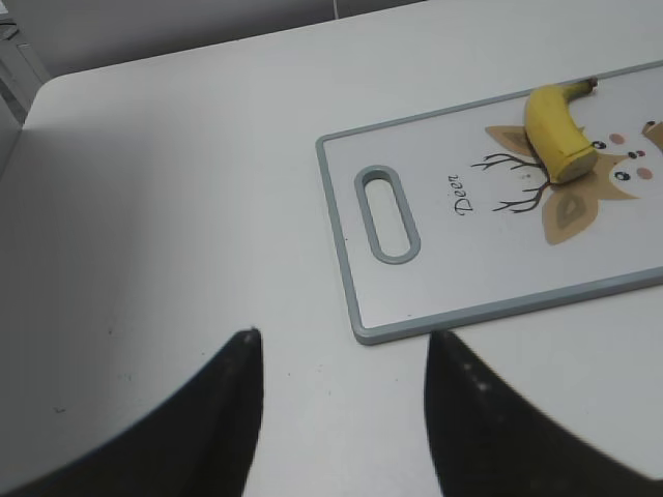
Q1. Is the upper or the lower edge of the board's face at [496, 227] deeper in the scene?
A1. upper

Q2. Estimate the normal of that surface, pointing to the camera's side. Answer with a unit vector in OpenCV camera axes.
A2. (-0.13, -0.58, -0.80)

